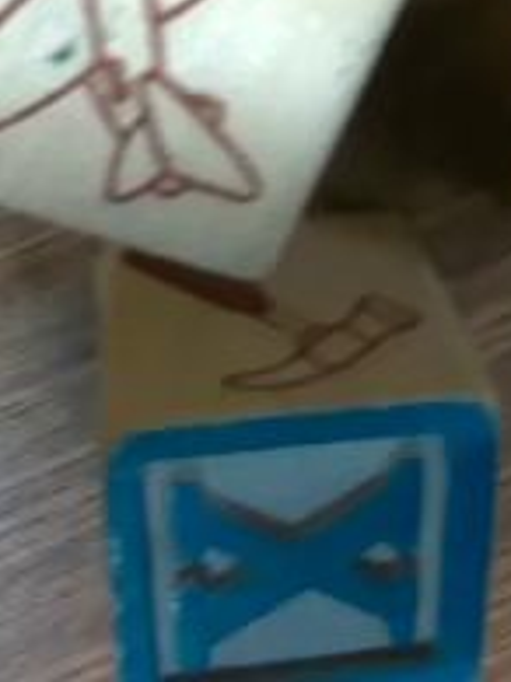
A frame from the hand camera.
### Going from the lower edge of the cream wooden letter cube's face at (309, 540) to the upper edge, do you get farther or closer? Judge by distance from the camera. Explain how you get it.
Normal (right, down, forward): (0.11, 0.53, -0.84)
Result: closer

